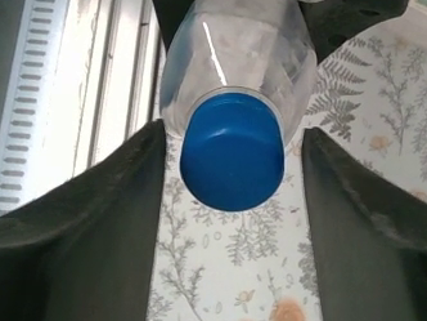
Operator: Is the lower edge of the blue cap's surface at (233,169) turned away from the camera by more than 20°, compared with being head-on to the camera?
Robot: Yes
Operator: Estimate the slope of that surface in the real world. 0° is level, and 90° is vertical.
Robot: 37°
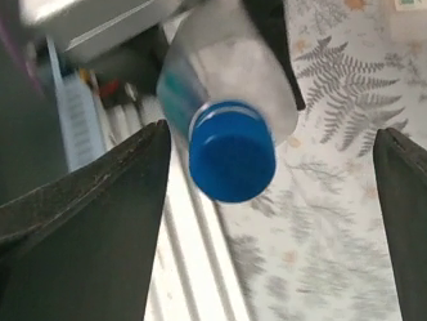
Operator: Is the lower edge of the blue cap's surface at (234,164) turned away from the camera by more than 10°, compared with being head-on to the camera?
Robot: Yes
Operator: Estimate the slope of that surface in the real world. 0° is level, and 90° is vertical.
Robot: 47°
